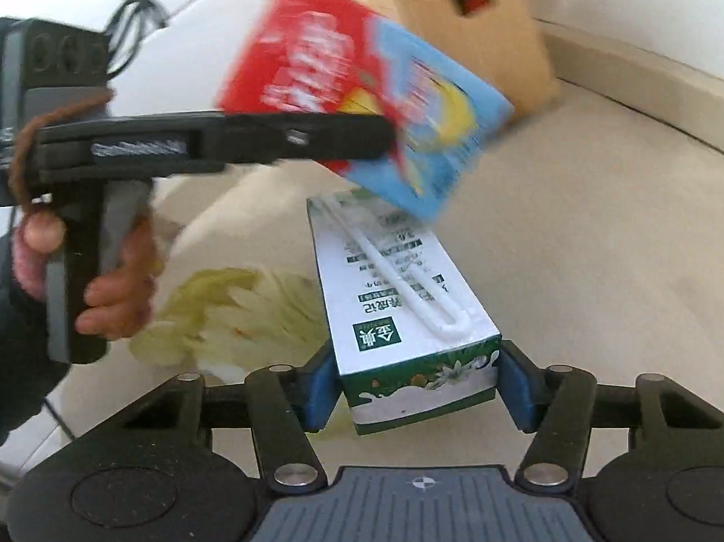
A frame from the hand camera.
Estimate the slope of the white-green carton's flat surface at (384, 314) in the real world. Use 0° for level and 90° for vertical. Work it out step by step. Normal (right, down, forward): x=-0.17, y=-0.69, z=-0.71
Up: x=-0.46, y=-0.57, z=-0.68
Result: 19°
